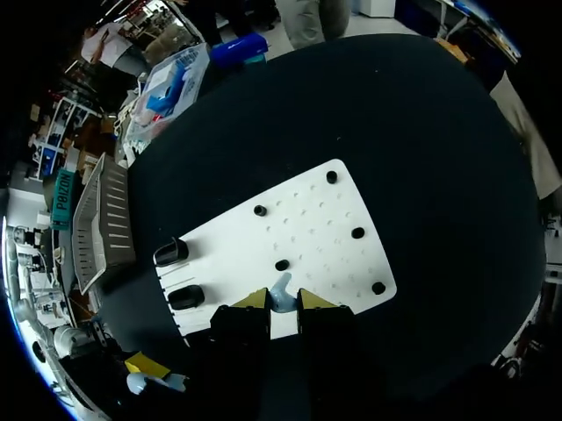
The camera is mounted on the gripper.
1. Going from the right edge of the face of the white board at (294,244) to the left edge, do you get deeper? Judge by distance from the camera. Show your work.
Normal (right, down, forward): [-0.26, -0.13, -0.96]
Result: Yes
